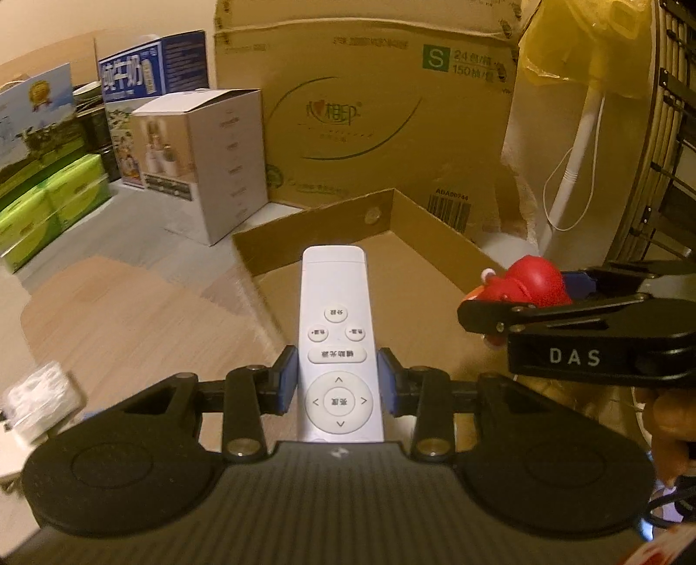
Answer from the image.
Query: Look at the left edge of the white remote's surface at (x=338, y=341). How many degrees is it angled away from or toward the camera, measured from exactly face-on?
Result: toward by 1°
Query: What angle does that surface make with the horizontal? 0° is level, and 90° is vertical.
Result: 4°
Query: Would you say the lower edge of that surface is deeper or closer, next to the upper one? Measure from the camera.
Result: closer
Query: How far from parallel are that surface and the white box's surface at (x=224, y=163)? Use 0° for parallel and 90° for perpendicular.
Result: 88°
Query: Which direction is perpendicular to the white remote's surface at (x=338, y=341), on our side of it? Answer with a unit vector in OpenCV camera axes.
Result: (0.04, -0.67, -0.74)
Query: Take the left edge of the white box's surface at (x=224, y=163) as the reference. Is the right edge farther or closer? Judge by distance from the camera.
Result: farther
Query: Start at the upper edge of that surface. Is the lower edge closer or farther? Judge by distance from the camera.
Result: farther
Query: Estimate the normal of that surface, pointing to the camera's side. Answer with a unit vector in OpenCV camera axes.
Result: (0.90, 0.32, -0.29)
